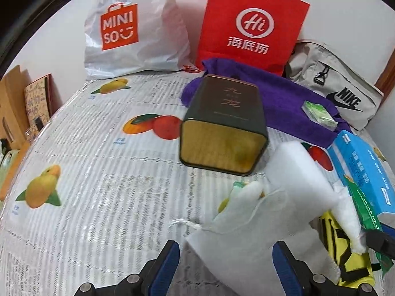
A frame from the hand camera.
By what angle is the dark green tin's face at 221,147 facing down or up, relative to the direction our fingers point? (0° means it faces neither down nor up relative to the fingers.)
down by 43°
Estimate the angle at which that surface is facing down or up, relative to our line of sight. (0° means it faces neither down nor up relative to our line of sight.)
down by 42°
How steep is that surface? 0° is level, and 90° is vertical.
90°
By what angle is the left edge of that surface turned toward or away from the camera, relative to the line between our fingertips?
away by 4°
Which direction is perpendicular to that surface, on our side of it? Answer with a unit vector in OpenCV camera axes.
x=-0.17, y=0.67, z=-0.72
